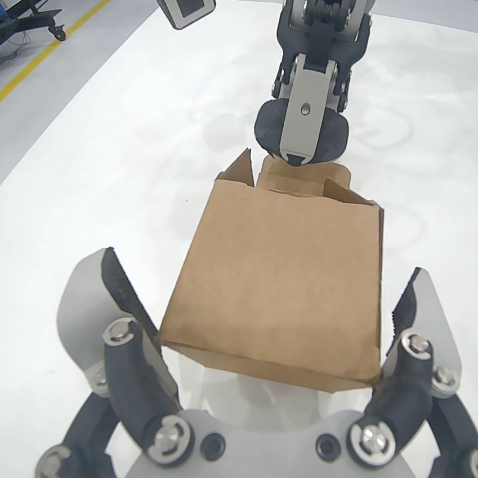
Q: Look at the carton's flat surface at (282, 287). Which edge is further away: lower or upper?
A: the upper edge
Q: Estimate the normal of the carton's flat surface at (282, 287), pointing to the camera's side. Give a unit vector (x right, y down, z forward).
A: [-0.08, -0.50, -0.86]
